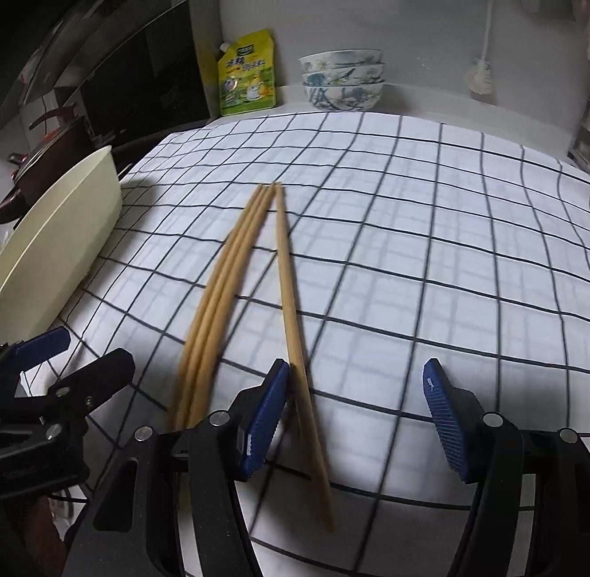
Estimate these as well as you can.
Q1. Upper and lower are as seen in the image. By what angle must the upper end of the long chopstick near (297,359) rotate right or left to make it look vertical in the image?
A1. Turn it 9° right

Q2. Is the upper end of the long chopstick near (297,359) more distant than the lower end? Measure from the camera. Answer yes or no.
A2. Yes

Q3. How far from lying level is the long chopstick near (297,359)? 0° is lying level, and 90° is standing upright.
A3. 0°

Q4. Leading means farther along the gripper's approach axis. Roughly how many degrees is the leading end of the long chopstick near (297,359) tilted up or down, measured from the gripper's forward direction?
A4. 41° up

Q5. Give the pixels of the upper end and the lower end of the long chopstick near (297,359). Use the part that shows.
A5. (280,183) and (333,530)

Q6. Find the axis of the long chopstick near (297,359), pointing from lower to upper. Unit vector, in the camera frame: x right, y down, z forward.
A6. (-0.10, -0.77, 0.63)

